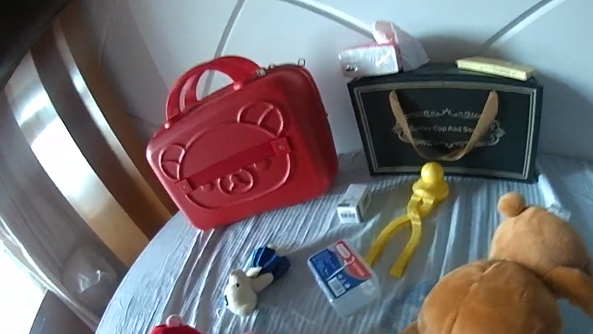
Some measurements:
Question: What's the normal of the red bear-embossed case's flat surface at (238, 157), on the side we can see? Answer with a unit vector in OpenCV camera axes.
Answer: x=-0.15, y=0.46, z=-0.88

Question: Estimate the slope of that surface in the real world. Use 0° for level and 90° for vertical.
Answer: 88 deg

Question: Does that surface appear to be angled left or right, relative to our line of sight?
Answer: left

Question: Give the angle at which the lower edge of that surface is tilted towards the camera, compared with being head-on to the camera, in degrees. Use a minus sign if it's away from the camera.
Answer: -27

